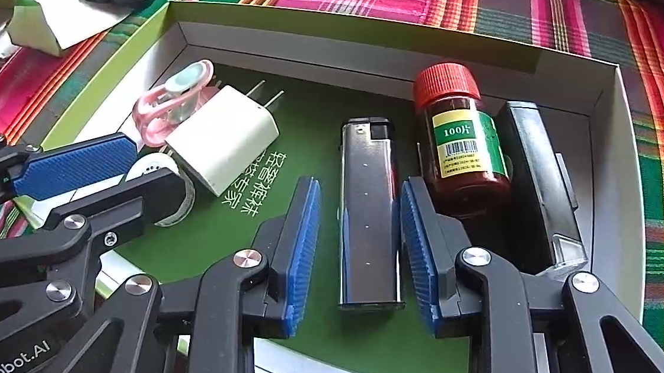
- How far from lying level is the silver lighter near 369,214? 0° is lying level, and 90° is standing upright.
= 1 degree
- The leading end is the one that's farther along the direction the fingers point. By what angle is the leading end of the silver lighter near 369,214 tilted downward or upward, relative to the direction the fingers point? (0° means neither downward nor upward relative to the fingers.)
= upward by 33 degrees
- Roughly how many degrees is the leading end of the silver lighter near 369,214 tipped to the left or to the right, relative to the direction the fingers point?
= 0 degrees
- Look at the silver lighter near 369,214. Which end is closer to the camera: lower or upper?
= the lower end
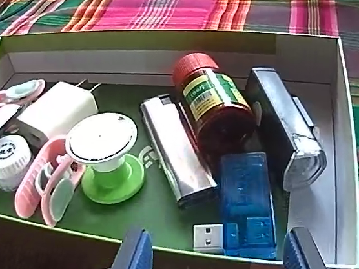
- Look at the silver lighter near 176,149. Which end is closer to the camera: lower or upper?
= the lower end
